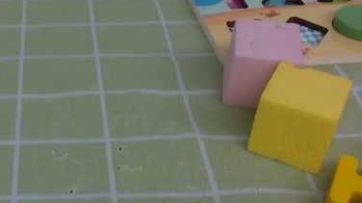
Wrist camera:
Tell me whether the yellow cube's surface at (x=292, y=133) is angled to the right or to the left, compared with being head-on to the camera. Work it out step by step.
Normal (right, down, forward): (-0.39, 0.50, -0.77)
Result: left
